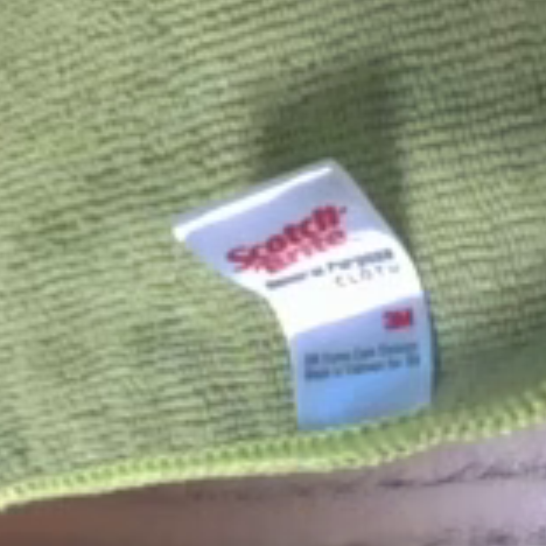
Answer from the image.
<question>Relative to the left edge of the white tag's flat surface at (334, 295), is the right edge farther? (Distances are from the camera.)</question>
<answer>No</answer>
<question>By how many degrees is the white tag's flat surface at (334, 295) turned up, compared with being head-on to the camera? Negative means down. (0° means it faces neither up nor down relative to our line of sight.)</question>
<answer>-24</answer>
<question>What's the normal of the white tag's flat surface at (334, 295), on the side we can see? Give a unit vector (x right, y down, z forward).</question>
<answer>(-0.49, 0.35, -0.80)</answer>
